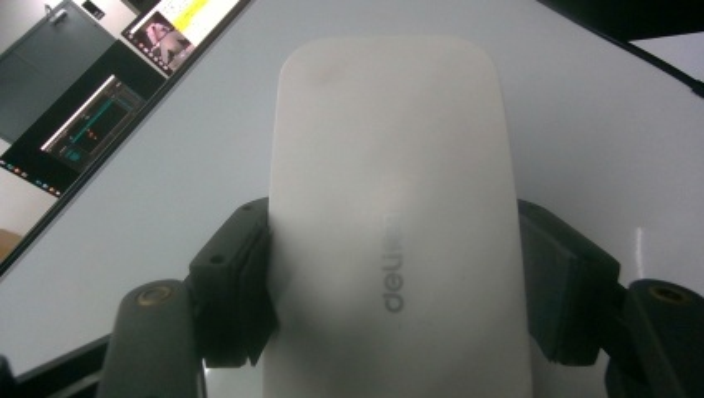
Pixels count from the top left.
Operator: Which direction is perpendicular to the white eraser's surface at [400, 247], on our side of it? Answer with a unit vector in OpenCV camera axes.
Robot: x=-0.04, y=-0.20, z=-0.98
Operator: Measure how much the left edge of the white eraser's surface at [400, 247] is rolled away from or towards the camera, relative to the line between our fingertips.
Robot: 2 degrees away from the camera
